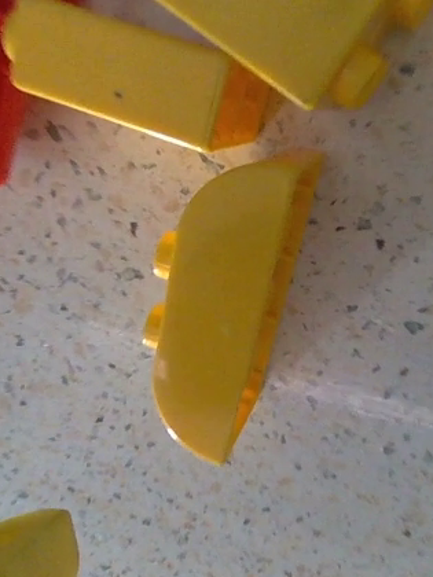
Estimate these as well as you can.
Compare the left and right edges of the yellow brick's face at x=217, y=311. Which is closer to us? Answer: right
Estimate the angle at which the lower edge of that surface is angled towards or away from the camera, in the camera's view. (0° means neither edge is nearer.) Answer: away by 20 degrees
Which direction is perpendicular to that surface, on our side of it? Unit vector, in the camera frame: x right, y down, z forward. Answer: (-0.31, 0.29, -0.90)
